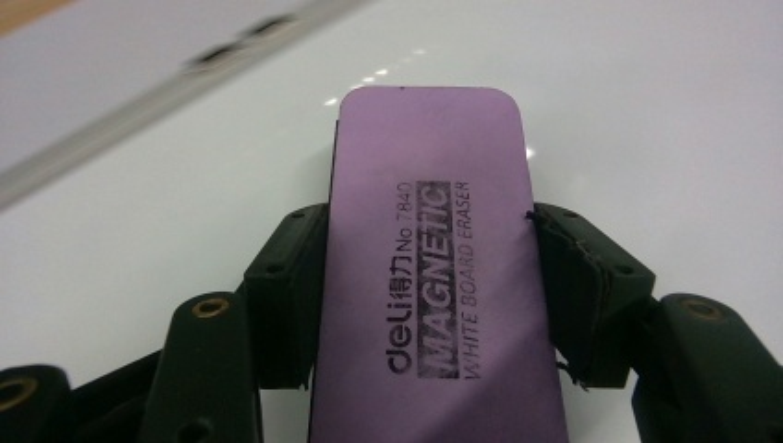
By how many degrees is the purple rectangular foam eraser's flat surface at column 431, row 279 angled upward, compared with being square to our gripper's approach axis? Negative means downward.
42

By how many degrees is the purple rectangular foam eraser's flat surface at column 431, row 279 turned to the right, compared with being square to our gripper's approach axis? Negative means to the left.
1

